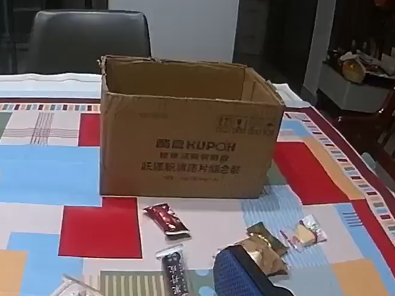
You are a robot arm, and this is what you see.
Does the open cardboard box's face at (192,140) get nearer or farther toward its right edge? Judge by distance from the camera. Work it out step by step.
Normal (right, down, forward): (0.19, 0.54, -0.82)
Result: Farther.
